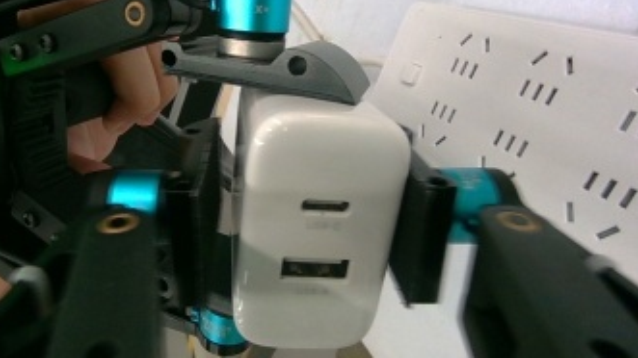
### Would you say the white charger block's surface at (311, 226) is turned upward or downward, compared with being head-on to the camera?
Down.

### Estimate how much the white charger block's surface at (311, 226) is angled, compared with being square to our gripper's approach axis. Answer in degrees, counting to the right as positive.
4

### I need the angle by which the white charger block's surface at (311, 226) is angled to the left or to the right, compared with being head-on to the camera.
14 degrees right.

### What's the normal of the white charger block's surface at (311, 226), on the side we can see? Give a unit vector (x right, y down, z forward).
(0.23, 0.40, -0.88)

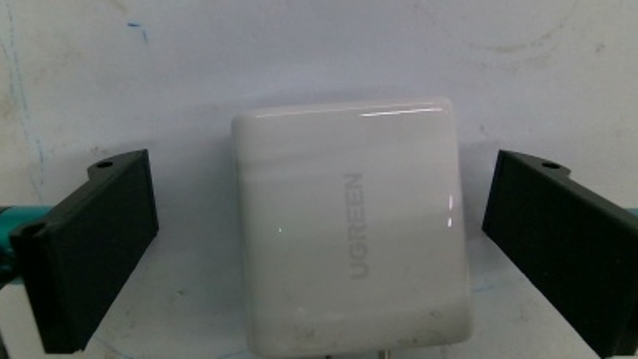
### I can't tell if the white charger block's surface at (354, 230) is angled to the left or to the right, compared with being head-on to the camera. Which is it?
Right.

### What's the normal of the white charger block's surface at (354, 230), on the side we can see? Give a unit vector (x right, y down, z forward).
(0.09, -0.01, -1.00)

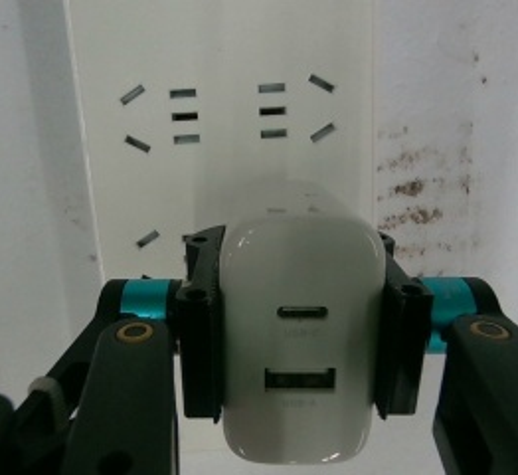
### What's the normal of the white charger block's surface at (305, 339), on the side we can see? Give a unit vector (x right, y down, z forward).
(0.04, 0.21, -0.98)

